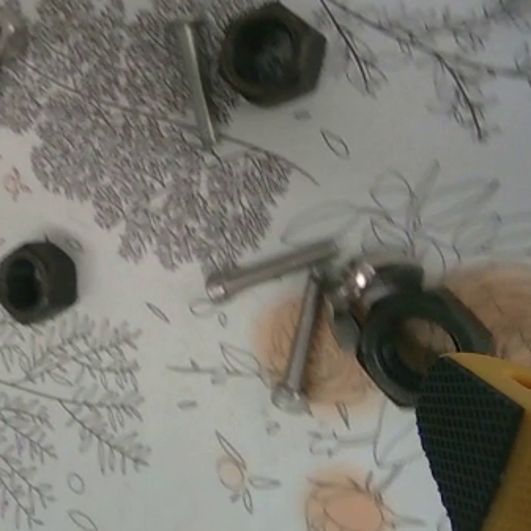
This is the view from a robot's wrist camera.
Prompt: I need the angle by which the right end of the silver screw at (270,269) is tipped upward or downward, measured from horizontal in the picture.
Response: 19 degrees up

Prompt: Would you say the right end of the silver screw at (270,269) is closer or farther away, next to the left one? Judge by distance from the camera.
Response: closer

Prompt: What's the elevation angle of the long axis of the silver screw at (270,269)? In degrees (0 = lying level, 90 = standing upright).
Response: 3 degrees

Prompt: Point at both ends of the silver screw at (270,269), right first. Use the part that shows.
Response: (337,245) and (206,291)

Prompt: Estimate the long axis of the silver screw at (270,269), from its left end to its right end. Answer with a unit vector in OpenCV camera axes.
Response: x=0.88, y=-0.33, z=-0.34

